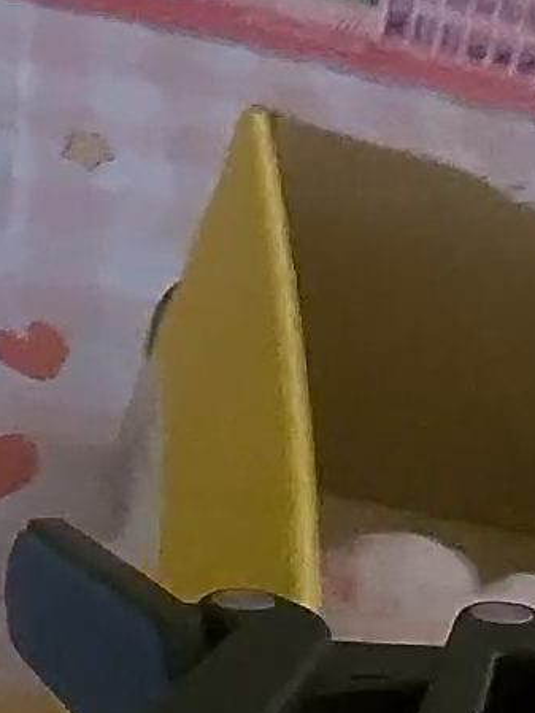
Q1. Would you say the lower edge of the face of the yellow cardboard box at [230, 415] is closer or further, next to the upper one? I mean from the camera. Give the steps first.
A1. Normal (right, down, forward): [-0.93, -0.21, -0.31]
Result: closer

